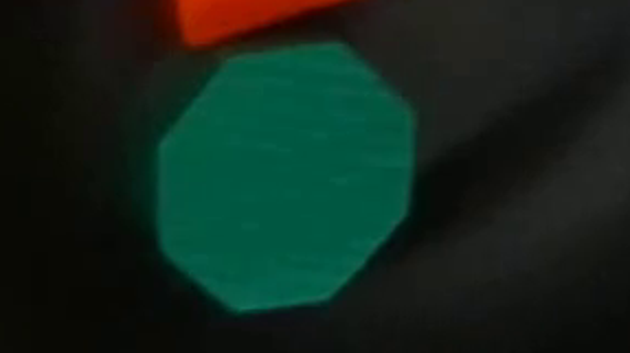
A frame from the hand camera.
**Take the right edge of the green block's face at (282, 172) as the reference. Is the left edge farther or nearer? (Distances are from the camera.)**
nearer

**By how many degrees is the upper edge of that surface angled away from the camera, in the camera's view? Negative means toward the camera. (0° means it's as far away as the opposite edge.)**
-15

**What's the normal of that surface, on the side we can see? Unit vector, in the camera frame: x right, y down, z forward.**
(0.21, 0.25, -0.95)

